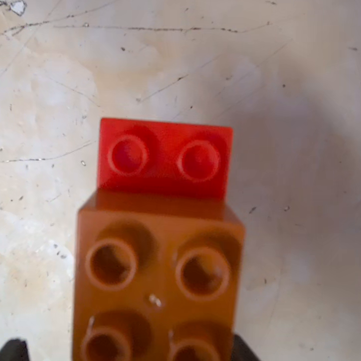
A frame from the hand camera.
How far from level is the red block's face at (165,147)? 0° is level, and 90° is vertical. 5 degrees
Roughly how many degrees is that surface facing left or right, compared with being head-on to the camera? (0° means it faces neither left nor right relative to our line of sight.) right by 6 degrees
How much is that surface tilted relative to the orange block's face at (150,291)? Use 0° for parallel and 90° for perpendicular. 5 degrees
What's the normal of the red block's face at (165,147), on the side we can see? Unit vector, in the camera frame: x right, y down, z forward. [0.14, 0.09, -0.99]
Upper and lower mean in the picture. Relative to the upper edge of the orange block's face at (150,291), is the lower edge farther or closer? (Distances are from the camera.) farther
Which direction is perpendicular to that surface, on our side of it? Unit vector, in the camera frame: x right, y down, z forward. [0.08, 0.14, -0.99]
